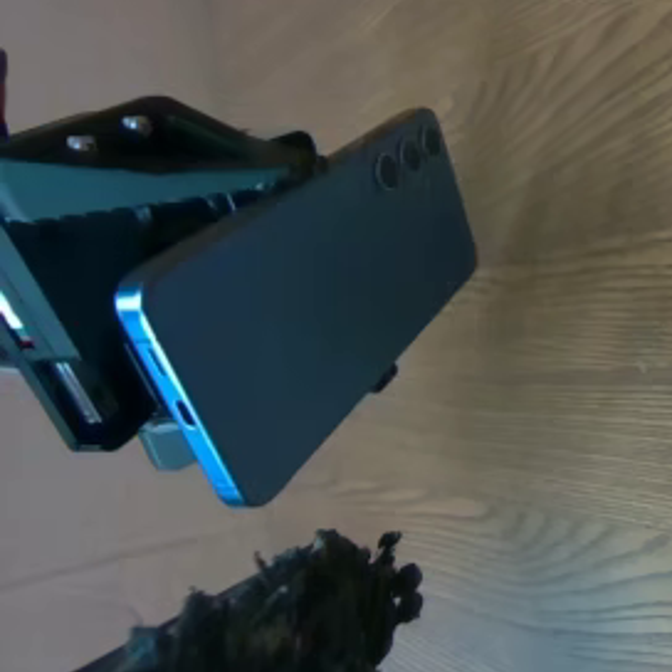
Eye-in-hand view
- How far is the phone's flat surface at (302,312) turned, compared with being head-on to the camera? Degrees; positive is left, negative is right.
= -52
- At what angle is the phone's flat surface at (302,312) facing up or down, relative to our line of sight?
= Up by 3 degrees.
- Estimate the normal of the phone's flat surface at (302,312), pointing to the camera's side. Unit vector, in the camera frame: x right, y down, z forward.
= x=0.80, y=-0.03, z=-0.60
